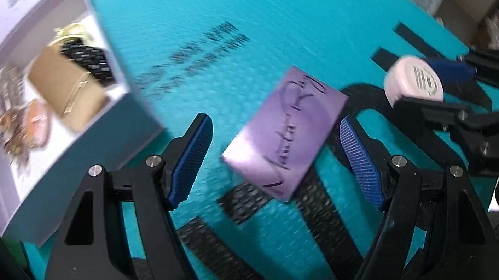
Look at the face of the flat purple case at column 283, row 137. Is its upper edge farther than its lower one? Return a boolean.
True
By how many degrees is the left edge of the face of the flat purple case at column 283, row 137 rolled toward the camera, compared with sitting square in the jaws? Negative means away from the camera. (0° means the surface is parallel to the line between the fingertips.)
5
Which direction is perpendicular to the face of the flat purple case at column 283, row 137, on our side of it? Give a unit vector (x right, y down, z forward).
(0.00, -0.22, -0.97)
